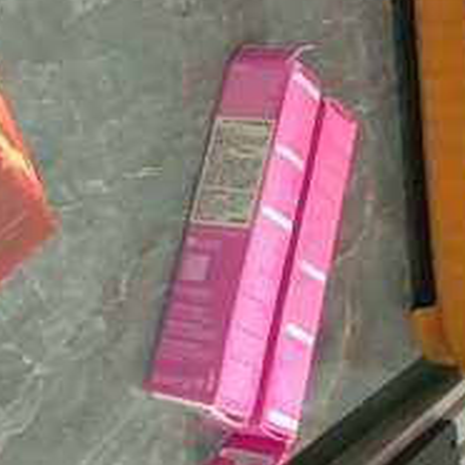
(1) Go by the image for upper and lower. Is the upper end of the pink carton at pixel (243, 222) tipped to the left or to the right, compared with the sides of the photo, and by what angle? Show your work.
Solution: Ends: upper (283, 45); lower (199, 420)
Result: 13 degrees to the right
